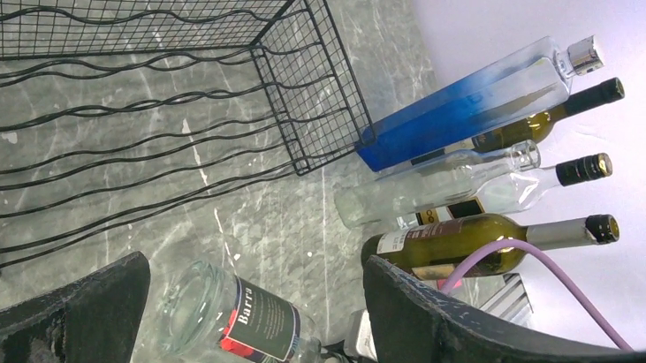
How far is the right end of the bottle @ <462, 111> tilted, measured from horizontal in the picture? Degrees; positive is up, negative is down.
23

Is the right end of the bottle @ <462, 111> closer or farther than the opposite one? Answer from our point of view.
closer

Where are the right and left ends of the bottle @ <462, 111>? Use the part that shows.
<599, 52> and <359, 155>

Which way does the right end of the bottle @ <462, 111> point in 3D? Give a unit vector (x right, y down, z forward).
(0.66, -0.26, -0.70)

